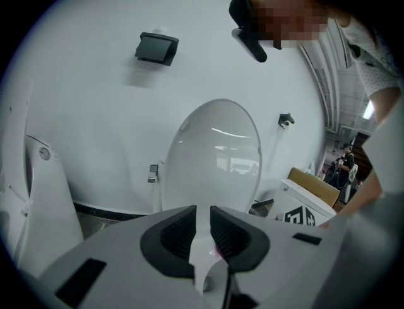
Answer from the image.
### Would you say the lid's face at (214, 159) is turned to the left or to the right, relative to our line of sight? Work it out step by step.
Normal (right, down, forward): [0.38, 0.08, -0.92]
Result: to the right

